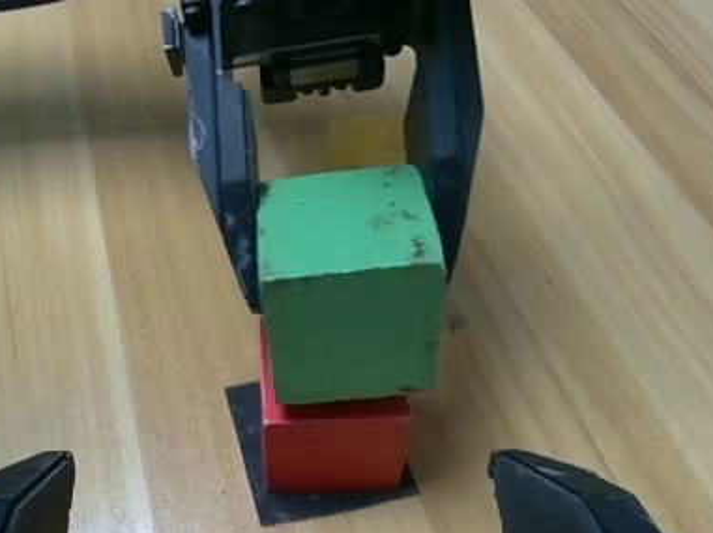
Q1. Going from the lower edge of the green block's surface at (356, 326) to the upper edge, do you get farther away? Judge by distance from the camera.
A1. no

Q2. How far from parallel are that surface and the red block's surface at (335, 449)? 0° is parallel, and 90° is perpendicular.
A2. 7°

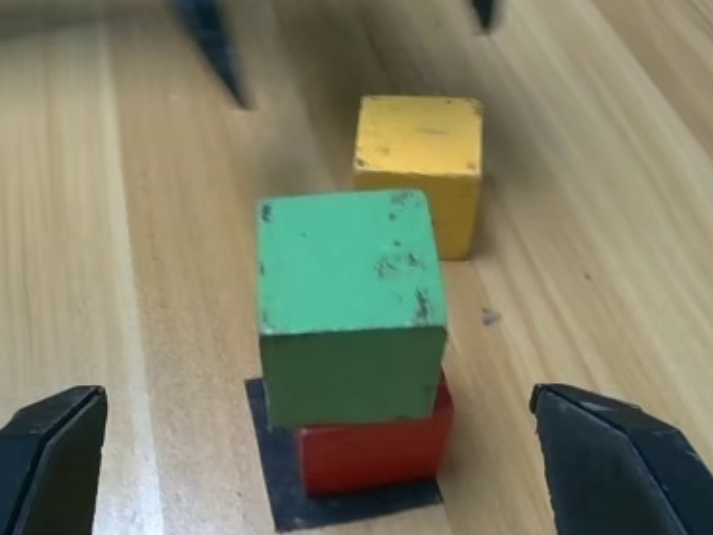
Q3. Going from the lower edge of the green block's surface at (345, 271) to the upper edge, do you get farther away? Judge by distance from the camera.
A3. yes

